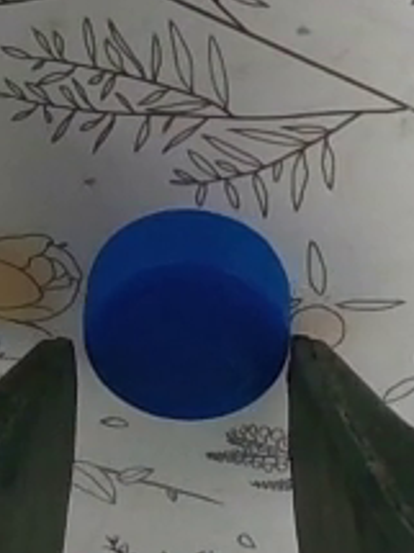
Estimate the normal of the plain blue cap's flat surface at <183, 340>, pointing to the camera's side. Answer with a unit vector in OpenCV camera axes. [0.02, 0.54, -0.84]
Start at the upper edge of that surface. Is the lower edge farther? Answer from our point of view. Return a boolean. True
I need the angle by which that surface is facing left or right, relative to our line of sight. 0 degrees.
